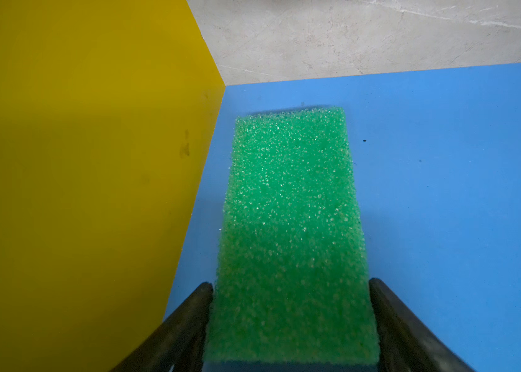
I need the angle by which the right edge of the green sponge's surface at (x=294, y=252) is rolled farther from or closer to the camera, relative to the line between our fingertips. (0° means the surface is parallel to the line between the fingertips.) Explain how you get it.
Normal (right, down, forward): [-0.20, -0.44, -0.87]
Line between the fingertips: [0.99, 0.00, -0.13]
Result: Closer by 5°.
